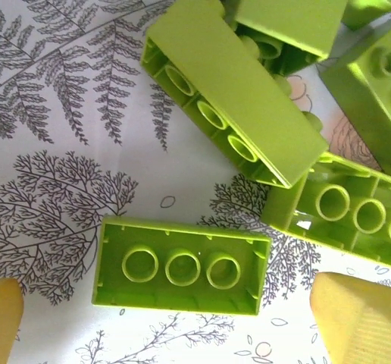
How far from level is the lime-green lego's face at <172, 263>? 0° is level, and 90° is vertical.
2 degrees
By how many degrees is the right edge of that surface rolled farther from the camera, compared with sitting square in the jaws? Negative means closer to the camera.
8
